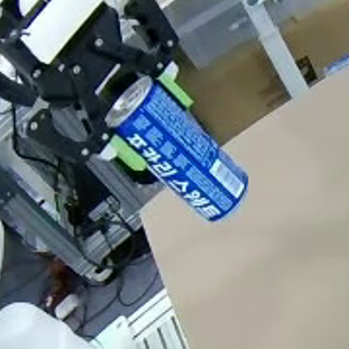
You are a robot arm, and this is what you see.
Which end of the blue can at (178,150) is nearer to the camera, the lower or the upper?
the upper end

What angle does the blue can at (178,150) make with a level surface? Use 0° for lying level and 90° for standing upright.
75°

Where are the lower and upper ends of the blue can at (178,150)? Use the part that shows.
(234,207) and (123,92)

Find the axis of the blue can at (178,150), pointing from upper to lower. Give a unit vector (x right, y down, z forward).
[0.67, 0.63, 0.39]

